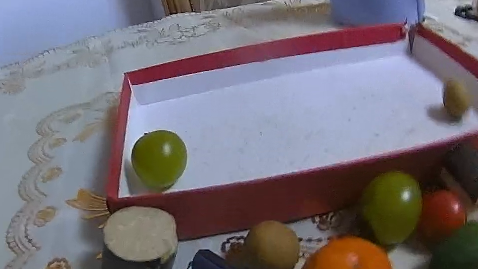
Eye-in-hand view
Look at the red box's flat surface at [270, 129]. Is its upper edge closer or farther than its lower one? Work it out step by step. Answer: Normal (right, down, forward): (-0.09, -0.85, -0.53)
Result: Farther
